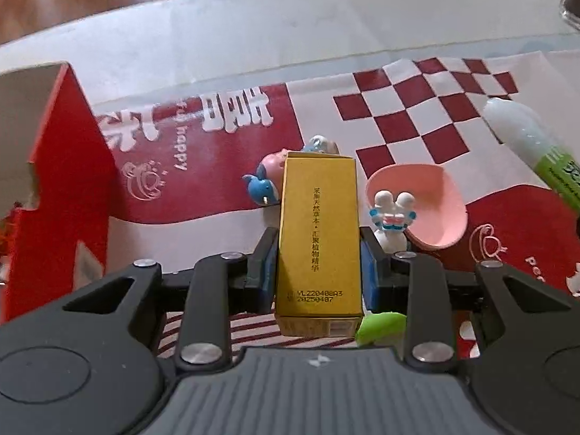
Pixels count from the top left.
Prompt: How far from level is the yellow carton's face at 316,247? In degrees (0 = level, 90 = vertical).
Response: 6 deg

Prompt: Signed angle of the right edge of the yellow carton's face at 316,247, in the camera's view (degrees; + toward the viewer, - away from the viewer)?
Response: 0

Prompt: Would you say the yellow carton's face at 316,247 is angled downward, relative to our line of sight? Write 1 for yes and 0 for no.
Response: 0

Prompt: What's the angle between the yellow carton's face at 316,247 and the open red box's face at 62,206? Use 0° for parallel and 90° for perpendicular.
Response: 86 deg

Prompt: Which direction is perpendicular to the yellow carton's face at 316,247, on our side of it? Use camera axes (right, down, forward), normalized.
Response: x=-0.06, y=-0.43, z=-0.90

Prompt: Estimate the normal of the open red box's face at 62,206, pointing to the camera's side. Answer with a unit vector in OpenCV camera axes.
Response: x=0.99, y=-0.14, z=0.08

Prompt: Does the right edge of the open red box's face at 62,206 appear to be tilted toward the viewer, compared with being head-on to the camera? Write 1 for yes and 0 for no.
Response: 0

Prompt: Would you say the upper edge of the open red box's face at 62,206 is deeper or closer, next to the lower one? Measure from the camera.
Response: Deeper

